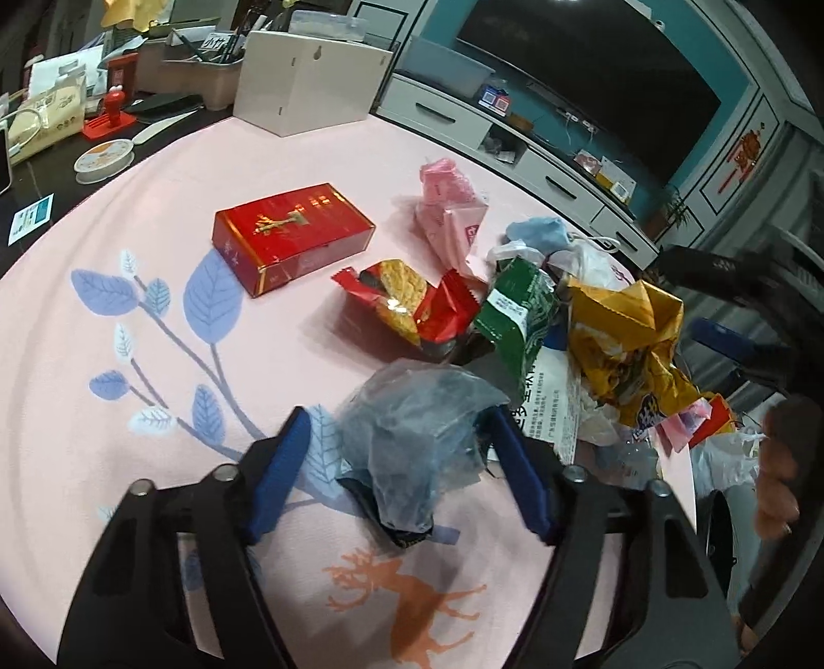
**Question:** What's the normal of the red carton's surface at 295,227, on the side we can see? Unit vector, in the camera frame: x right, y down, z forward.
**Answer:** x=0.41, y=-0.53, z=-0.74

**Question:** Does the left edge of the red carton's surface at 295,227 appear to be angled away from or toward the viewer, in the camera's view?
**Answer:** Toward.

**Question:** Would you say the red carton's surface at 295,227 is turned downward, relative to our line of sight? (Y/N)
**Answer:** N

